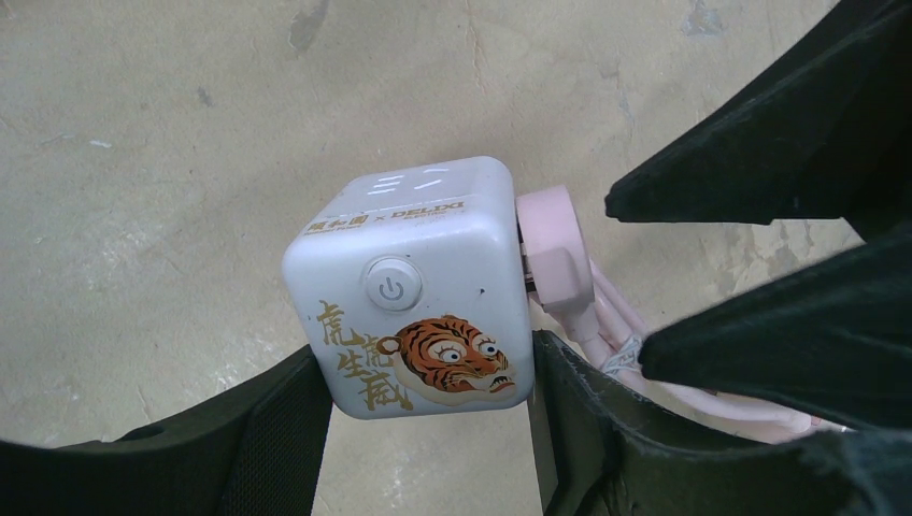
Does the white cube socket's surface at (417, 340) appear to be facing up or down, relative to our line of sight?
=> down
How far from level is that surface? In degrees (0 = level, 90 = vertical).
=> 31°
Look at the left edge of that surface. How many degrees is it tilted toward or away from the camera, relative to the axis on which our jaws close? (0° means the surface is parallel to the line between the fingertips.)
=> 4° away
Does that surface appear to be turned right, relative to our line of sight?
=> no
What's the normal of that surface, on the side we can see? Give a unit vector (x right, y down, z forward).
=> [-0.07, 0.43, -0.90]
